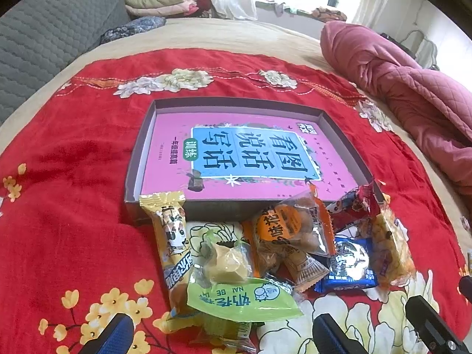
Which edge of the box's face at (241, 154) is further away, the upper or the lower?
the upper edge
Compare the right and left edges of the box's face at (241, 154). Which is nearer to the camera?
the left edge
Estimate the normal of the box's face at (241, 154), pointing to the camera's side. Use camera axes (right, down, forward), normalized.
(0.13, -0.71, -0.69)
